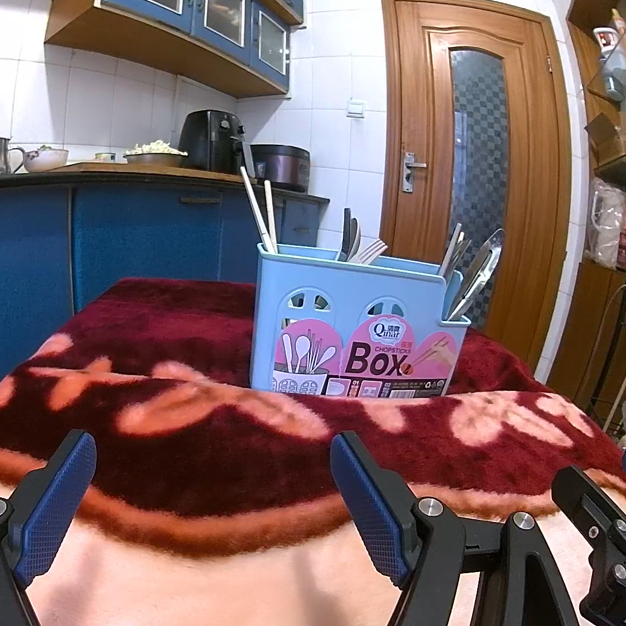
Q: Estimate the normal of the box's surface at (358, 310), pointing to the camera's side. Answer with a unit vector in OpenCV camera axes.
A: x=0.15, y=0.31, z=-0.94
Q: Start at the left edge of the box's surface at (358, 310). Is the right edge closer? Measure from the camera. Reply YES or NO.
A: NO
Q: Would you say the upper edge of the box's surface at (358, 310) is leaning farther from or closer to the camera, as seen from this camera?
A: closer
